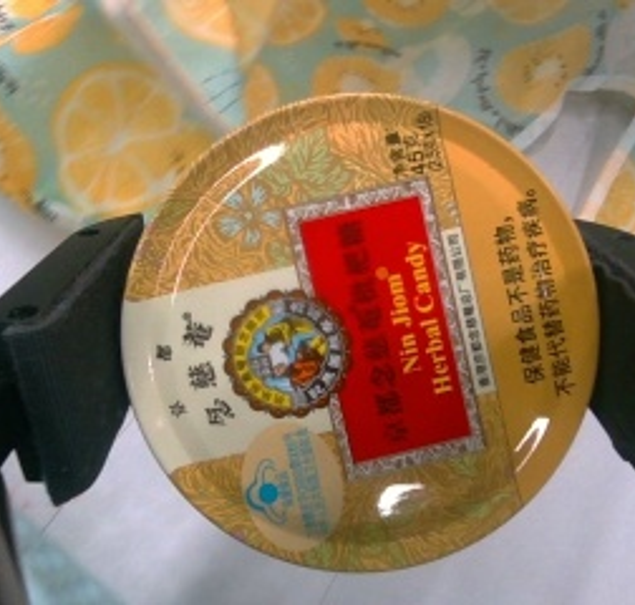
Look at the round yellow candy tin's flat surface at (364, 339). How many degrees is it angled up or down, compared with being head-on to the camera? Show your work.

Normal (right, down, forward): [0.04, 0.02, -1.00]
Result: down by 5 degrees

